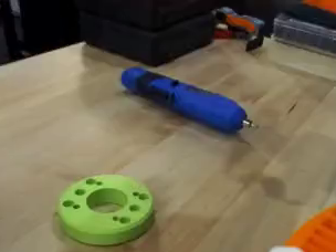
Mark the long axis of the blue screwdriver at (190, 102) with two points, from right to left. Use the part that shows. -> (253, 127) and (122, 74)
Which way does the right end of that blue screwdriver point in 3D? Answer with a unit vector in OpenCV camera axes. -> [0.78, 0.33, -0.54]
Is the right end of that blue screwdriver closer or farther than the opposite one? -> closer
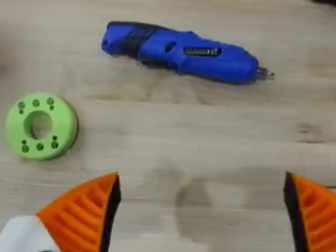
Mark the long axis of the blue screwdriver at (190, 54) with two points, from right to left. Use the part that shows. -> (273, 75) and (103, 32)
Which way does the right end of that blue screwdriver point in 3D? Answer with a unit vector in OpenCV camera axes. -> [0.95, 0.25, -0.17]
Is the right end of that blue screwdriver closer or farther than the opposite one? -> closer
